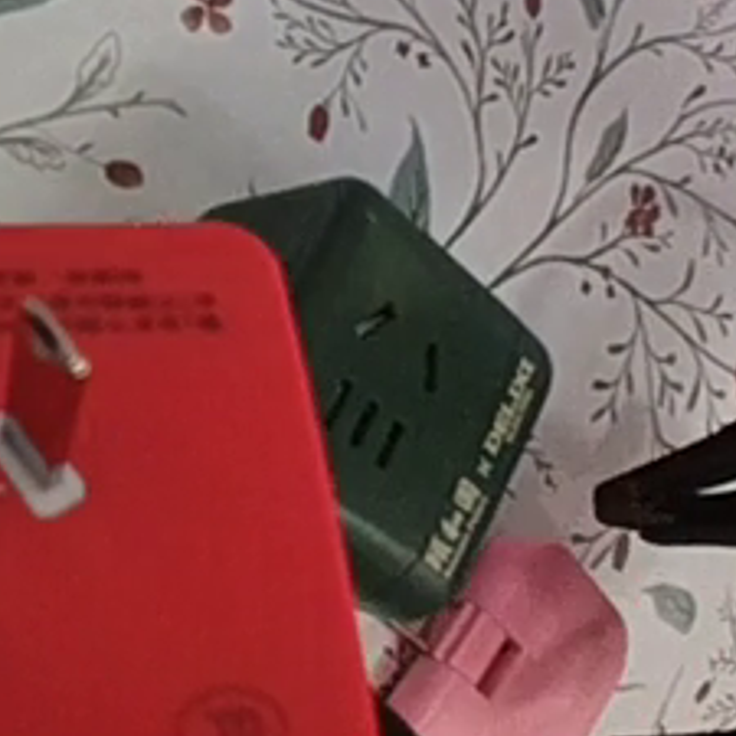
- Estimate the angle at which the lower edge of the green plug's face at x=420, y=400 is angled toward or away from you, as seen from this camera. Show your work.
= Normal (right, down, forward): x=0.62, y=0.00, z=-0.79
Result: 2° away
